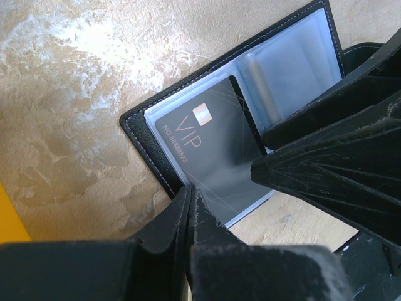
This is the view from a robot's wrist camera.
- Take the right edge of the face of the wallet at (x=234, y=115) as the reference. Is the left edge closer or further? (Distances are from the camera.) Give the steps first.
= Normal (right, down, forward): (0.35, 0.19, -0.92)
Result: Closer.
